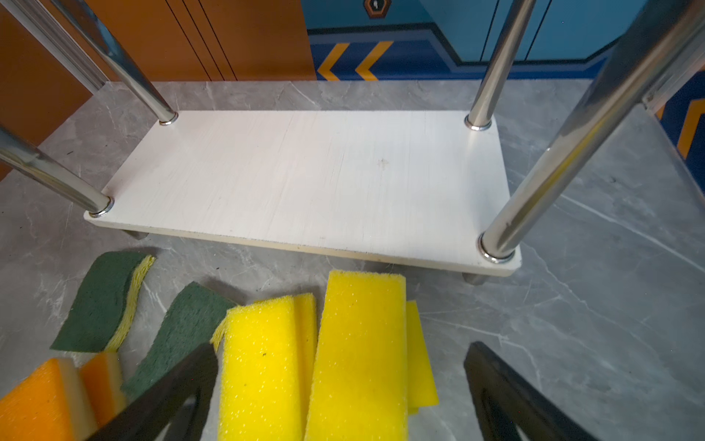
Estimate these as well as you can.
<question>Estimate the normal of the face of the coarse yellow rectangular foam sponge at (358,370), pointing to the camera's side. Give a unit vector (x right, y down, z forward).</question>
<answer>(-0.06, -0.55, -0.83)</answer>
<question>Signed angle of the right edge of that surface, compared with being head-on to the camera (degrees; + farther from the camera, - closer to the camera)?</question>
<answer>-2</answer>
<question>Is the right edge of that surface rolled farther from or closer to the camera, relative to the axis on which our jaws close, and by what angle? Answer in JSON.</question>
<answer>{"direction": "closer", "degrees": 5}</answer>
